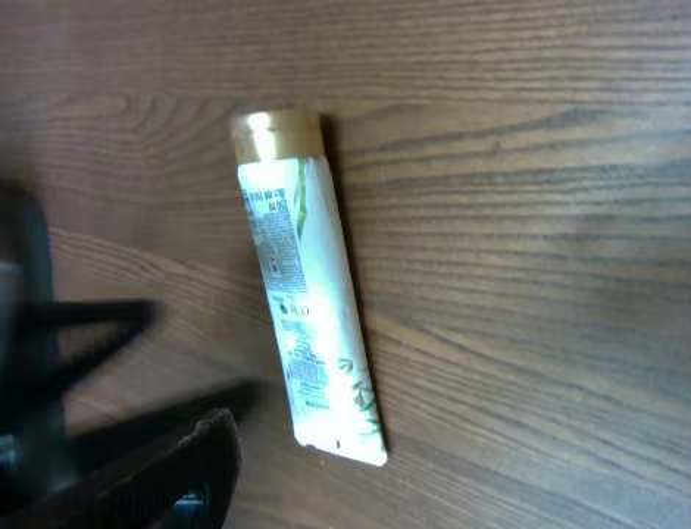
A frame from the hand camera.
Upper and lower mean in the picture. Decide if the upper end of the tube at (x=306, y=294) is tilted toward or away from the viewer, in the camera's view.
toward the viewer

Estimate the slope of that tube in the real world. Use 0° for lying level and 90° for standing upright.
7 degrees

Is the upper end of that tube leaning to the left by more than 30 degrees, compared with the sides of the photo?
no

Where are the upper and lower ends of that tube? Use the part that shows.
(x=262, y=111) and (x=351, y=476)

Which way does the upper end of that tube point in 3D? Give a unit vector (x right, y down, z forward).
(-0.21, -0.96, -0.18)

